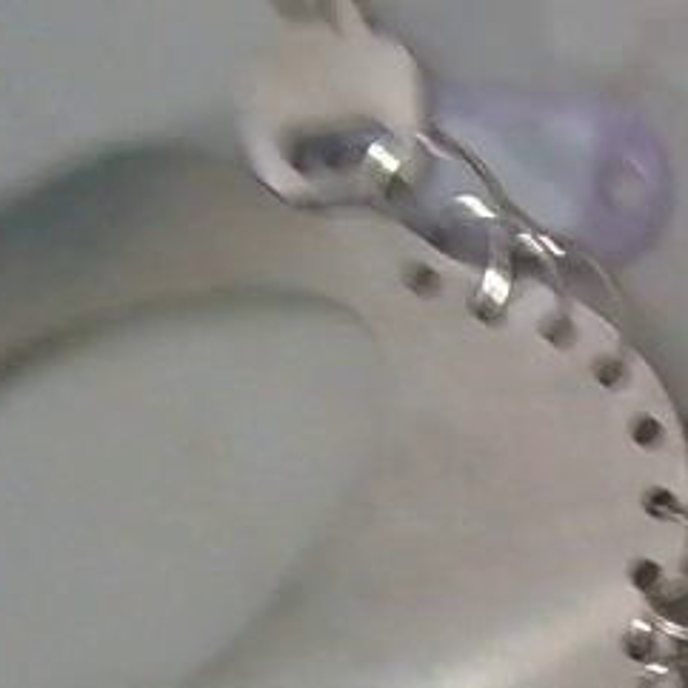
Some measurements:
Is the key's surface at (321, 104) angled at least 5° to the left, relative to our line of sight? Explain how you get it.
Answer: Normal (right, down, forward): (-0.41, -0.18, -0.90)
Result: yes
